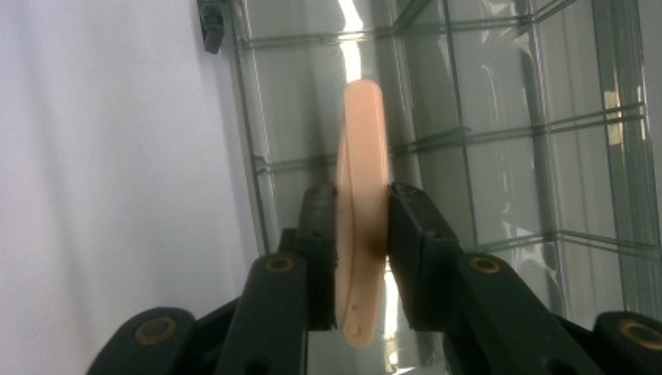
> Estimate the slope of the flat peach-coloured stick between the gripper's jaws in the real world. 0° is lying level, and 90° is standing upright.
6 degrees
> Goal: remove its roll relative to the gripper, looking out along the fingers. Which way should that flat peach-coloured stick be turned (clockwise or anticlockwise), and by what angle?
Turn it anticlockwise by 1 degree
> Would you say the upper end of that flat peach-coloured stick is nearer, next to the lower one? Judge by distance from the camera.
Yes
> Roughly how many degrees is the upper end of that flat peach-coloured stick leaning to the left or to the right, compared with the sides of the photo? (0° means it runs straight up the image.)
To the right by 3 degrees
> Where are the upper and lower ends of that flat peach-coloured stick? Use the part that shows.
367,78 and 355,346
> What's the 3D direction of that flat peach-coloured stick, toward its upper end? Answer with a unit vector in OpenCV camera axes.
x=0.03, y=-0.99, z=-0.14
